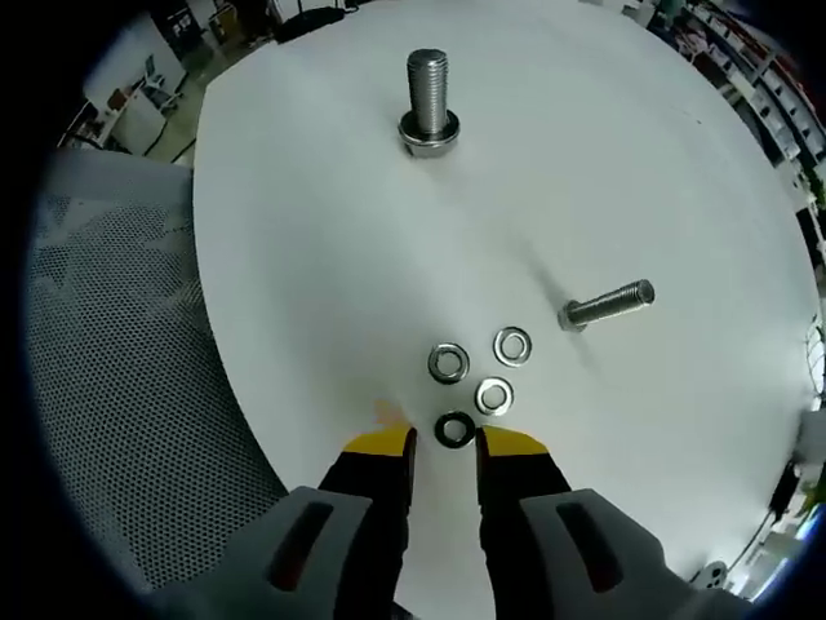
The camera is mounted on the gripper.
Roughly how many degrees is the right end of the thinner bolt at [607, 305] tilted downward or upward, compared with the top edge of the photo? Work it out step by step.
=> Ends: right [653, 289]; left [560, 320]
Result: 18 deg upward
